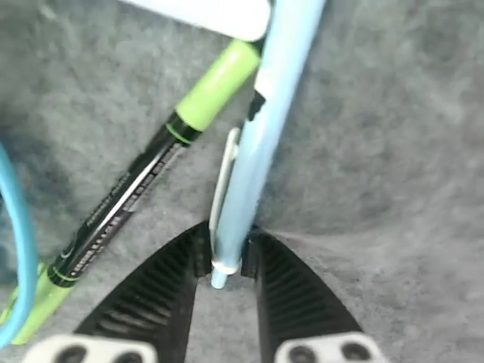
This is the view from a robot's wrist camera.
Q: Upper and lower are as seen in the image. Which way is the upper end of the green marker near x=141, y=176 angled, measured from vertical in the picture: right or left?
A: Right
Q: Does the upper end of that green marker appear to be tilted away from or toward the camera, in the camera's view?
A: Toward
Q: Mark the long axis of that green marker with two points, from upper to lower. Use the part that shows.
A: x=253, y=38 and x=9, y=341
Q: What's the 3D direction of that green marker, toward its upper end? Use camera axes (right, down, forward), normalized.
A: (0.65, -0.69, -0.31)
